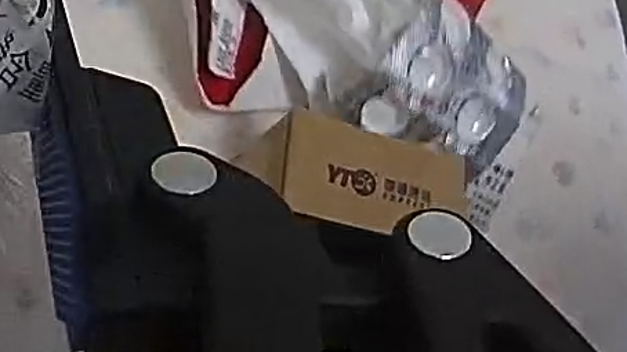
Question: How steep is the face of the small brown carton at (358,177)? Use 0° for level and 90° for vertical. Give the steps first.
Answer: Normal (right, down, forward): [0.52, -0.36, -0.77]
Up: [0.52, -0.34, -0.78]
Result: 1 deg

